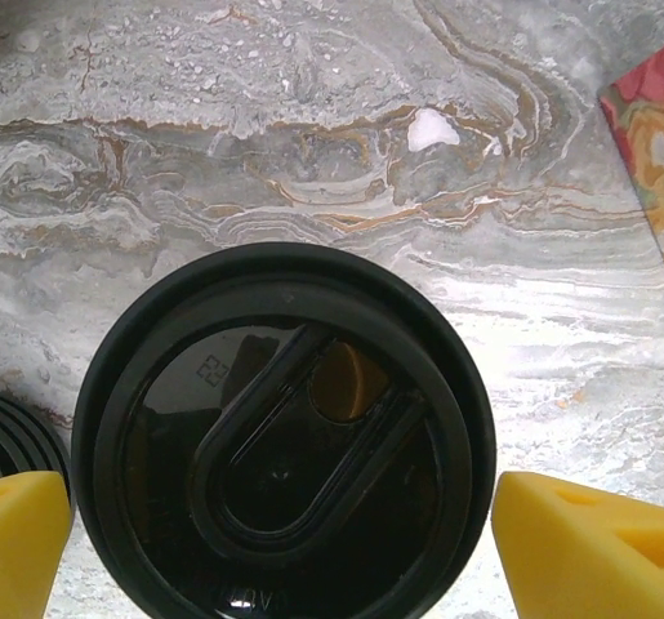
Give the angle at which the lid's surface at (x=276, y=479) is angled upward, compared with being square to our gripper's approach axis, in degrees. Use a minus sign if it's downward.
24
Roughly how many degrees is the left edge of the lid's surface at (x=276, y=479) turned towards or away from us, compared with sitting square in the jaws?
0°
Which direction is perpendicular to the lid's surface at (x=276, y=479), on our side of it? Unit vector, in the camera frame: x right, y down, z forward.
x=0.11, y=0.03, z=-0.99
